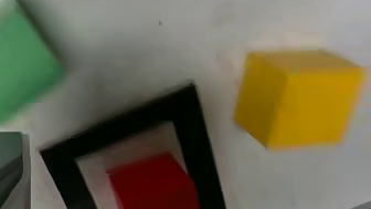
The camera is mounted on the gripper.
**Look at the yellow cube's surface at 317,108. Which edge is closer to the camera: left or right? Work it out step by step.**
Normal (right, down, forward): x=0.35, y=0.34, z=-0.87
Result: left

